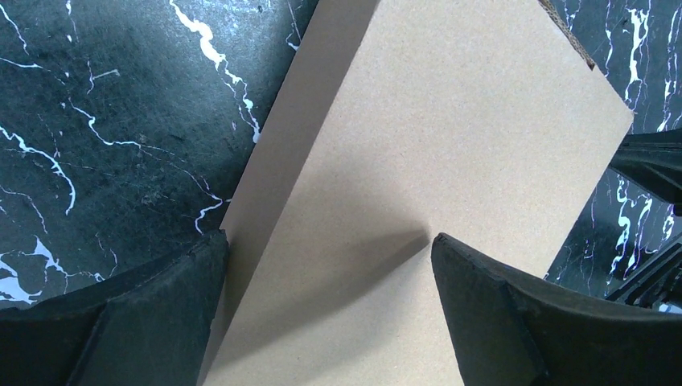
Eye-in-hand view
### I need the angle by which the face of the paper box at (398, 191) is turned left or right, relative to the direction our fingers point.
30° right.

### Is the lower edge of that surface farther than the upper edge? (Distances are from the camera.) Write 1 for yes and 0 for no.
1

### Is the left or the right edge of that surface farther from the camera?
The right edge.

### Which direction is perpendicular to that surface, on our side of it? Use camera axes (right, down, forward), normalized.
[0.46, 0.30, -0.84]

